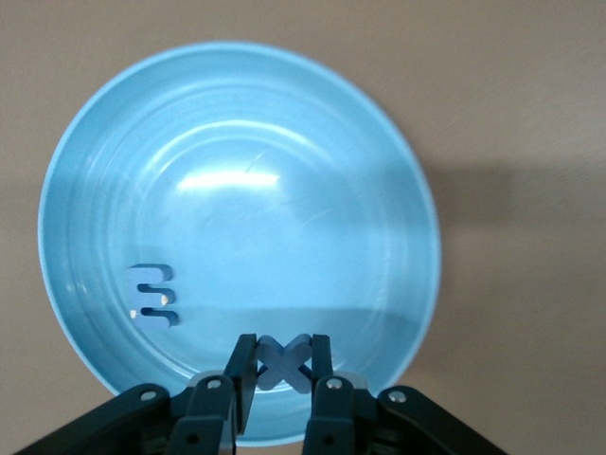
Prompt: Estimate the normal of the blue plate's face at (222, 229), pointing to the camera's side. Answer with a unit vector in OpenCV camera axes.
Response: (-0.11, 0.16, -0.98)

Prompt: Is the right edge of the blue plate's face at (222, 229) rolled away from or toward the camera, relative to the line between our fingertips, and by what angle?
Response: 6 deg toward.

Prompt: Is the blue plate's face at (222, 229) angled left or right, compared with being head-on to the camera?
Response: Left.

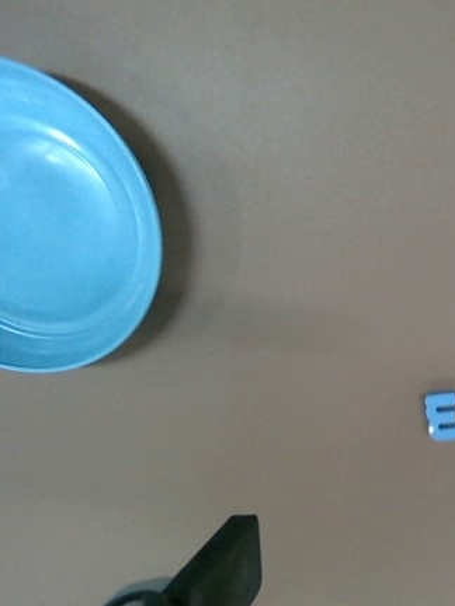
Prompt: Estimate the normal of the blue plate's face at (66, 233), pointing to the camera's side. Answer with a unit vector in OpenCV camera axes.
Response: (-0.40, 0.20, -0.89)

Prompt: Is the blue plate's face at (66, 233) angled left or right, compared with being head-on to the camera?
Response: Left.

